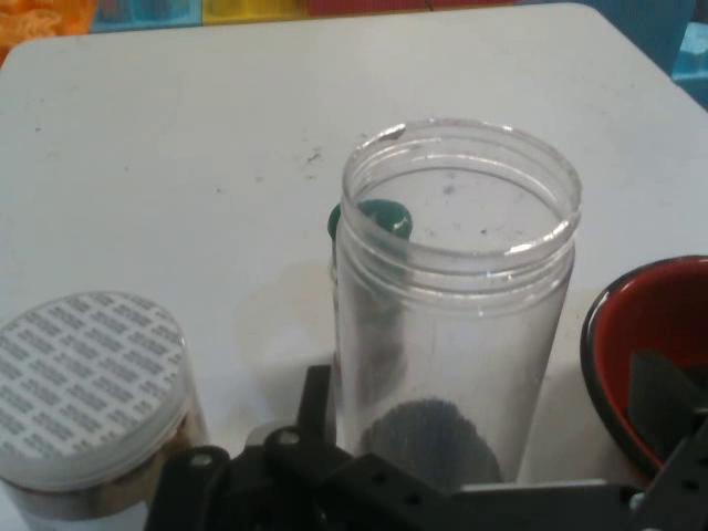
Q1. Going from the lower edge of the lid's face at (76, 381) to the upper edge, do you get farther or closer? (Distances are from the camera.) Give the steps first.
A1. Normal (right, down, forward): x=0.00, y=-0.74, z=-0.67
Result: farther

